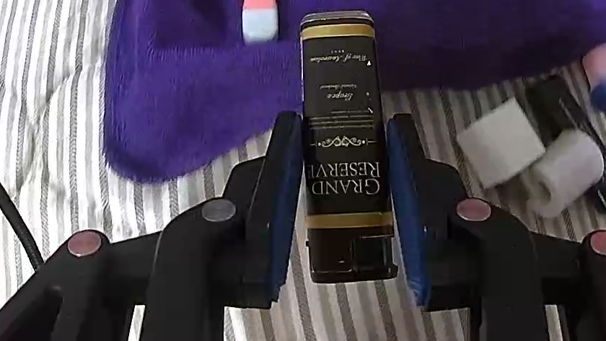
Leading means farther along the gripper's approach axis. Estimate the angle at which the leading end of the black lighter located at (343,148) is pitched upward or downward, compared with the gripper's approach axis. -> 50° up
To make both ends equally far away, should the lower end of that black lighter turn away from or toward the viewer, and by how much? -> turn it 8° away from the viewer
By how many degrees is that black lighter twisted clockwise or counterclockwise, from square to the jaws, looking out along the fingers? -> 4° CCW
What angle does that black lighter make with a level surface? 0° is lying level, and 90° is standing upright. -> 6°
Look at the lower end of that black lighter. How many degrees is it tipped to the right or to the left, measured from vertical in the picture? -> 3° right
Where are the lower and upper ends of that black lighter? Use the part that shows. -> (349,283) and (336,11)
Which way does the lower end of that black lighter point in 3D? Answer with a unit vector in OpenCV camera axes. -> (0.02, 1.00, -0.08)
